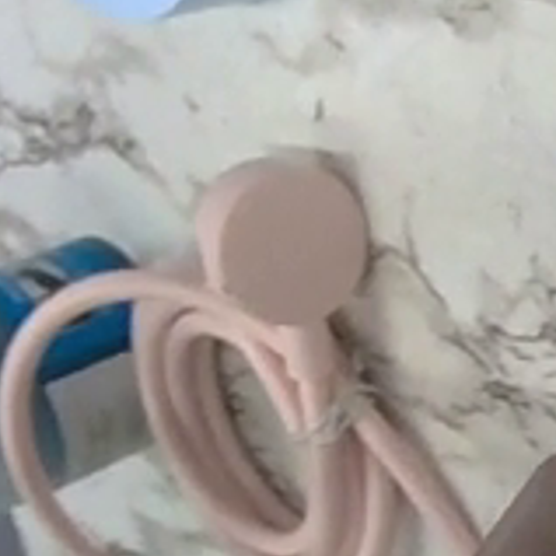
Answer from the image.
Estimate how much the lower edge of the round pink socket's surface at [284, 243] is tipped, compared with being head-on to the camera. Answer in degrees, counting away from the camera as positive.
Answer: 12
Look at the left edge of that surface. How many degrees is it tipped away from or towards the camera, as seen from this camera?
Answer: Towards the camera by 25 degrees.
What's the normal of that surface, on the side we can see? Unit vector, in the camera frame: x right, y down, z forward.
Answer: (0.42, 0.21, -0.88)
